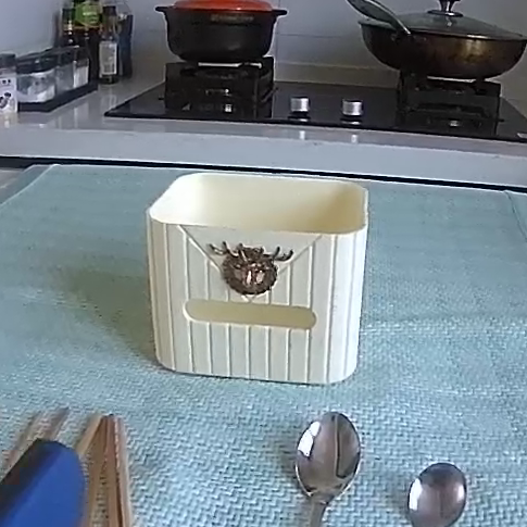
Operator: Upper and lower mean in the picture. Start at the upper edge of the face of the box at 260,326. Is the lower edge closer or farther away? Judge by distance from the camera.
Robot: farther away
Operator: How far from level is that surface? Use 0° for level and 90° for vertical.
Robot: 89 degrees
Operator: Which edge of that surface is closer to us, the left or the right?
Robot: the right edge
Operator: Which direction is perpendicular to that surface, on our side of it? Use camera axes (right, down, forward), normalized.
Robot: x=-0.14, y=0.42, z=-0.90
